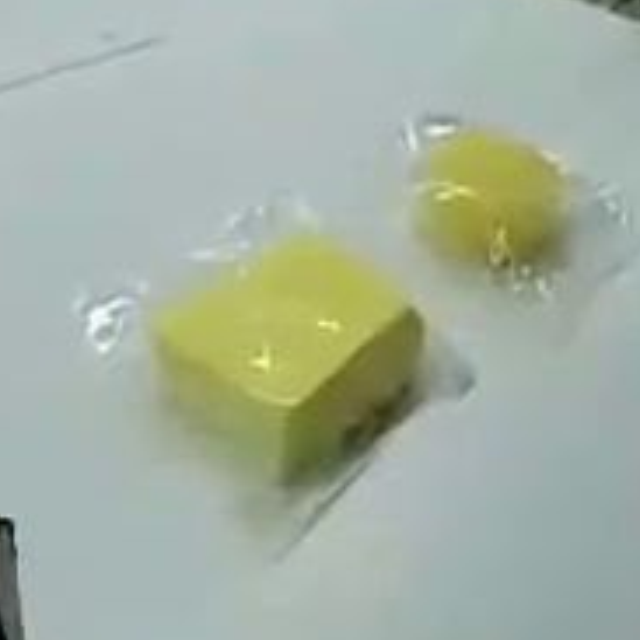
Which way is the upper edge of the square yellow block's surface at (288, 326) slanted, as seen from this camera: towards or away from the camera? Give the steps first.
Normal (right, down, forward): (0.01, -0.73, -0.68)
Result: Away

